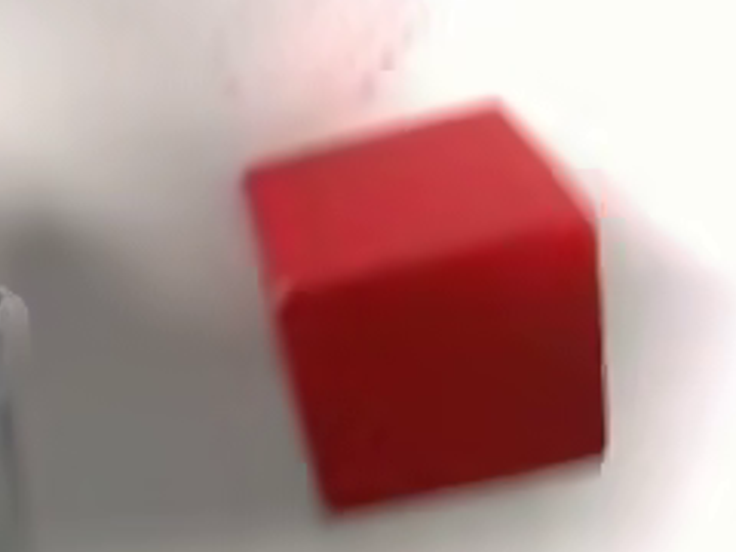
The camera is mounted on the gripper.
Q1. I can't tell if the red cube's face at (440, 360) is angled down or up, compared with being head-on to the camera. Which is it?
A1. Down

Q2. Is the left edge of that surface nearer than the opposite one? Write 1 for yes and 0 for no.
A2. 1

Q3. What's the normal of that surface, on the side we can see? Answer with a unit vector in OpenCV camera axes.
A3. (0.23, 0.42, -0.88)

